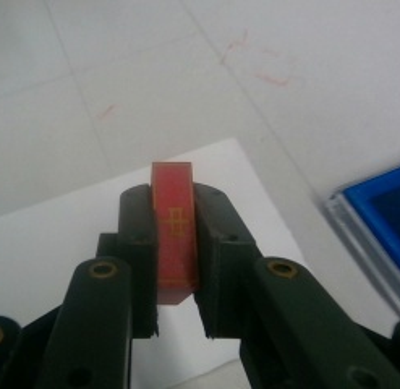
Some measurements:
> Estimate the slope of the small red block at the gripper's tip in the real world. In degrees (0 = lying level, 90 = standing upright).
1 deg.
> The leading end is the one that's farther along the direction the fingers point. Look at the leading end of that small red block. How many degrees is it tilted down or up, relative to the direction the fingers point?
Up by 44 deg.
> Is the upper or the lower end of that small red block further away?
Upper.
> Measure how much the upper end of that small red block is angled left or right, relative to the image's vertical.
Left by 4 deg.
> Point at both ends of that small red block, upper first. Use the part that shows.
(171, 162) and (180, 304)
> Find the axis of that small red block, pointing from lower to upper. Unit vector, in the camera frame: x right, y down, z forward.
[-0.09, -0.88, 0.46]
